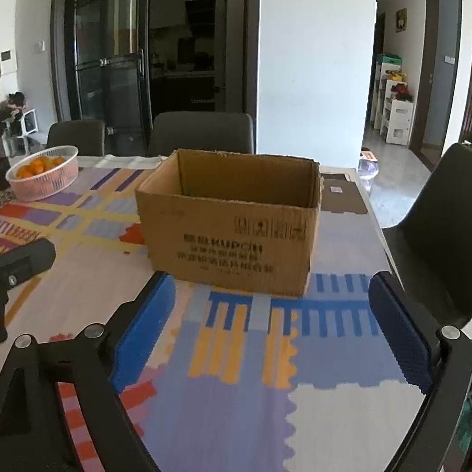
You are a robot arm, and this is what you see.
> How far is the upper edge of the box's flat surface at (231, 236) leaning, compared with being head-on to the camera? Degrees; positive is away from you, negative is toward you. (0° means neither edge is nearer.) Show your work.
Normal (right, down, forward): [-0.24, 0.61, -0.75]
Result: -40
